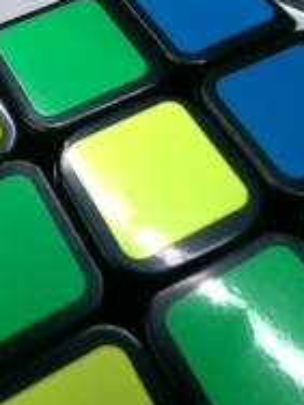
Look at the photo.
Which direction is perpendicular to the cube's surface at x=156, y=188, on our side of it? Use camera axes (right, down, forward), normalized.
[0.13, -0.38, -0.91]
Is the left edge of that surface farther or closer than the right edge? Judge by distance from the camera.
closer
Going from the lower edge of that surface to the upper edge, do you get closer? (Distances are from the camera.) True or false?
false
